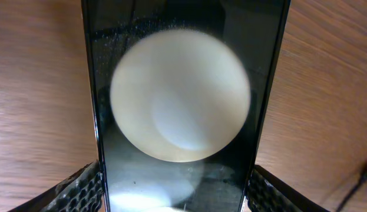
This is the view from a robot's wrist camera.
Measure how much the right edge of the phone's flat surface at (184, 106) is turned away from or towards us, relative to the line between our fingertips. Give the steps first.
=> Normal (right, down, forward): x=0.04, y=0.33, z=-0.94
Line between the fingertips: x=1.00, y=0.01, z=0.03
Result: away from us by 1 degree
